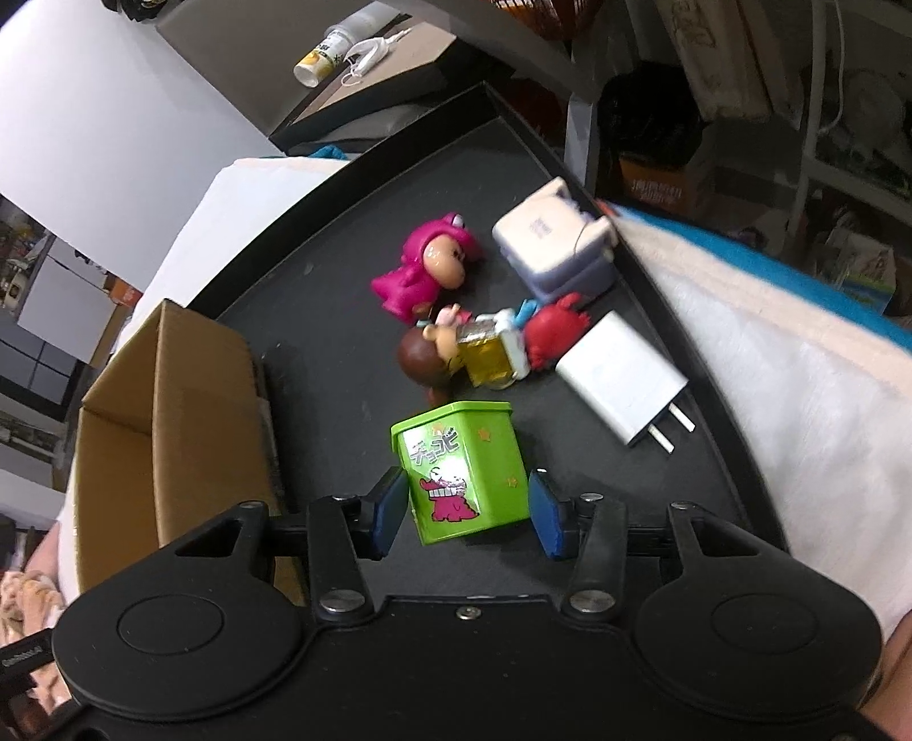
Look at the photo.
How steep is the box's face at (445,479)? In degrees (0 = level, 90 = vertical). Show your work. Normal (right, down, forward): (-0.32, -0.19, -0.93)
Up: (-0.46, -0.36, -0.81)
Result: 15 degrees
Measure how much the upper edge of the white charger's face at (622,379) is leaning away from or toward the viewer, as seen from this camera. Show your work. Normal (right, down, forward): (-0.45, -0.29, -0.84)
Result: away by 16 degrees
